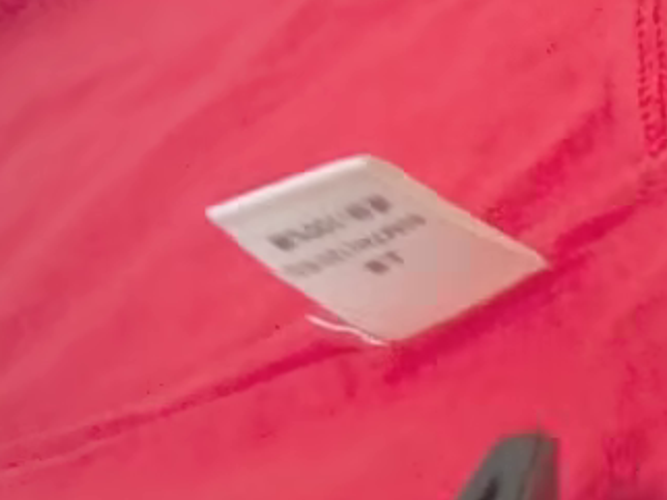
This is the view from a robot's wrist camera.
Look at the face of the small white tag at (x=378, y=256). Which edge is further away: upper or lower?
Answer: the lower edge
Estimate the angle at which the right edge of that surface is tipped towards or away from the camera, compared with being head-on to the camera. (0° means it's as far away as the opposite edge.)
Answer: away from the camera by 4 degrees
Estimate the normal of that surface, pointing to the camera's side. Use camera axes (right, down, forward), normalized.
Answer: (0.03, 0.74, -0.67)
